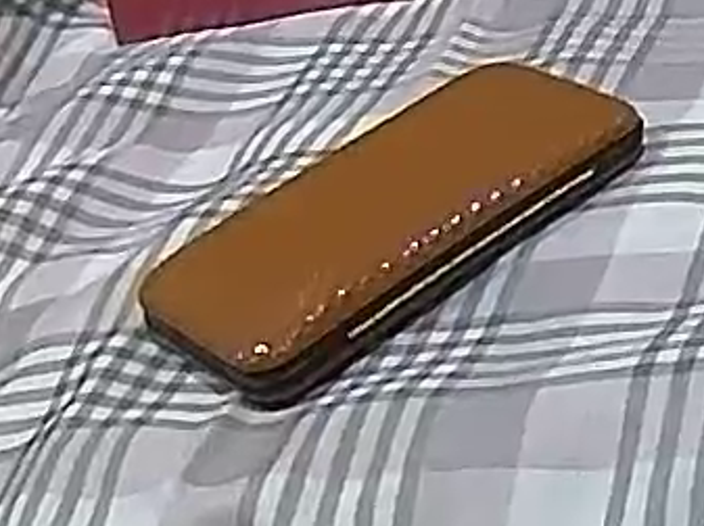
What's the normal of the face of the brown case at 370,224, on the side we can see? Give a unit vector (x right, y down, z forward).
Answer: [-0.27, -0.80, -0.54]
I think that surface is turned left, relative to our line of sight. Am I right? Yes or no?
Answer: yes
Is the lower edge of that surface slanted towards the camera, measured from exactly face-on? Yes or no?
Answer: yes
